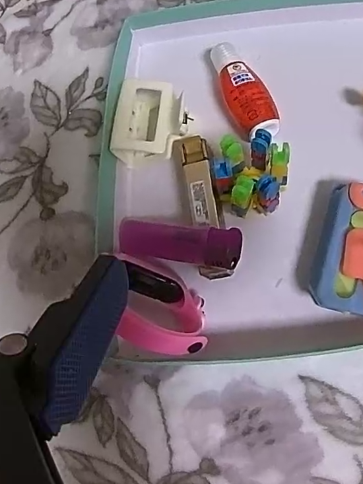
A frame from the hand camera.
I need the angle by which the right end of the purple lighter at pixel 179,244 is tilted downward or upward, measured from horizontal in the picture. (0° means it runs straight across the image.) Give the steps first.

Ends: right 241,252; left 118,234
Result: 9 degrees downward

